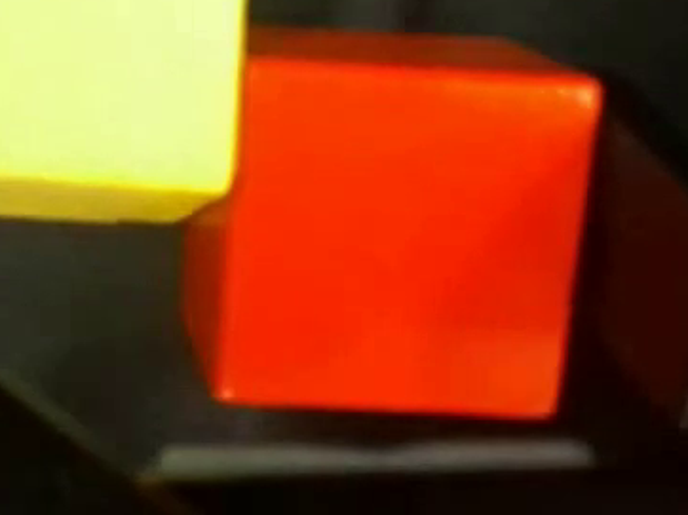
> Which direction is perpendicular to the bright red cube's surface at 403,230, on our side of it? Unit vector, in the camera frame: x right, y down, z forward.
x=0.22, y=0.31, z=-0.92
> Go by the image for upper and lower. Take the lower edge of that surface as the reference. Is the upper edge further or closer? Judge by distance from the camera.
closer
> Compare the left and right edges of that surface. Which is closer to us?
left
